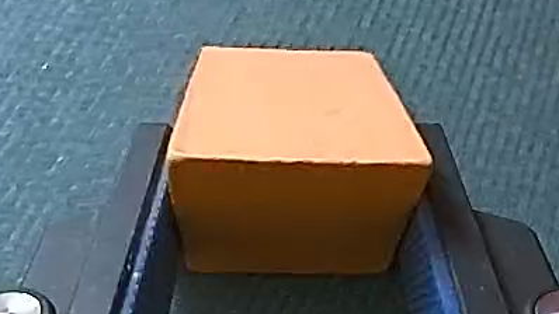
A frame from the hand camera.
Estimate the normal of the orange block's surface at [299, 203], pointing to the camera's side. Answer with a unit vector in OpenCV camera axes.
(-0.05, 0.81, -0.58)
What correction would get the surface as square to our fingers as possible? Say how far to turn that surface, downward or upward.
Turn it up by 24°
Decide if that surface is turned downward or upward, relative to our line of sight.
Down
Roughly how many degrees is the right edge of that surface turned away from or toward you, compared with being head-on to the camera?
Toward by 4°
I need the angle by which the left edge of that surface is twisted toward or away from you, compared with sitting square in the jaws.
Away by 2°
